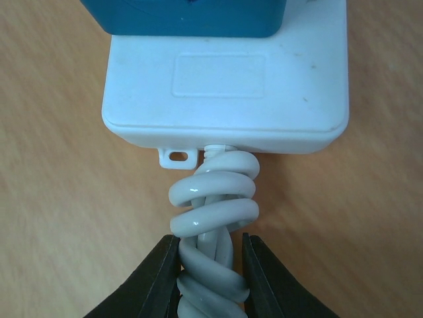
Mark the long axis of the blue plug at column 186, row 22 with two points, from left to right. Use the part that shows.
column 85, row 23 and column 283, row 21
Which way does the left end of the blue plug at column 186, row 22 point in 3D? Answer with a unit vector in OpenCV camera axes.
(-0.99, -0.07, 0.14)
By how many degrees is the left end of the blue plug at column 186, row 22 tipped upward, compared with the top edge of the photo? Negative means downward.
0
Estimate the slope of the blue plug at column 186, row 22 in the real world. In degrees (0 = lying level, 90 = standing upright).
1°
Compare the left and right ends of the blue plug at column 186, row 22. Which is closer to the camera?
right
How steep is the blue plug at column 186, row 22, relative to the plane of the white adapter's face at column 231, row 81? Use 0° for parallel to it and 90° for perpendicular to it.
1°
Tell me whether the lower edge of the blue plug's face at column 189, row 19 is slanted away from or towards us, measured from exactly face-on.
away
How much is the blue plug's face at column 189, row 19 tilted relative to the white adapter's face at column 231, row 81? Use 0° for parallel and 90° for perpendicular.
88°
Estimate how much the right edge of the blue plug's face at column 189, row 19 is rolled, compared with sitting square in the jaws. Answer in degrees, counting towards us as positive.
5
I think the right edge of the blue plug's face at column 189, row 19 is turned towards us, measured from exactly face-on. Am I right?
yep
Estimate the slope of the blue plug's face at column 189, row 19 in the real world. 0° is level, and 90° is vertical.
89°
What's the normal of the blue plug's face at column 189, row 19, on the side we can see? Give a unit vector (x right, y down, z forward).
(-0.09, 0.99, -0.14)
